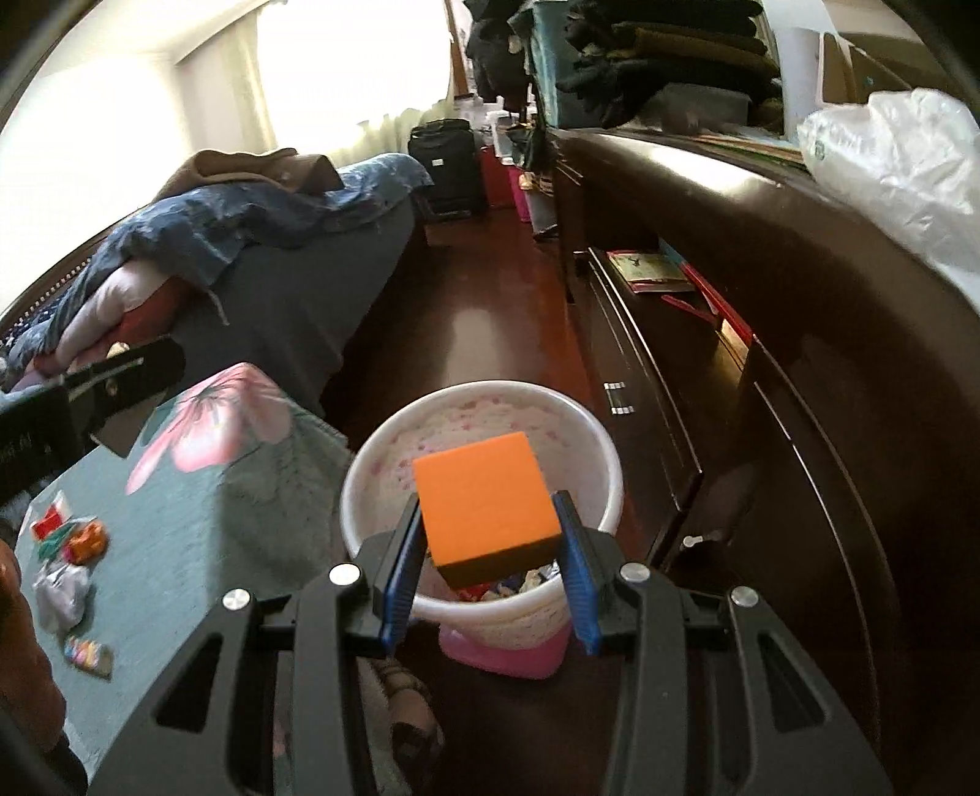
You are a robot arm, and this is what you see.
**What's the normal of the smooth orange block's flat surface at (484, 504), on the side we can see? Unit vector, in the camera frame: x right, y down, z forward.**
x=-0.07, y=-0.63, z=-0.77

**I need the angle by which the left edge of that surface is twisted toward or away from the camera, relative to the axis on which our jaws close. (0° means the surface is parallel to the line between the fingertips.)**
away by 4 degrees

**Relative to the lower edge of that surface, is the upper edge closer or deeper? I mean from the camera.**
deeper

